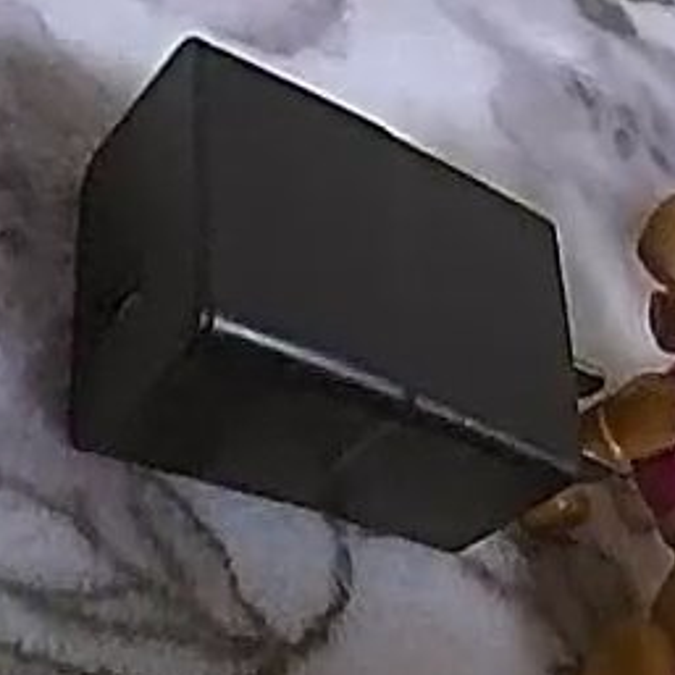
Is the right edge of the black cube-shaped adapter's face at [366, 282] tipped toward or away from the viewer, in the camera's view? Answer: away from the viewer
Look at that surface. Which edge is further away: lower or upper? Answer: the upper edge
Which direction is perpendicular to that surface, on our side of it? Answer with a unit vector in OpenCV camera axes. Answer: [0.59, -0.45, -0.67]
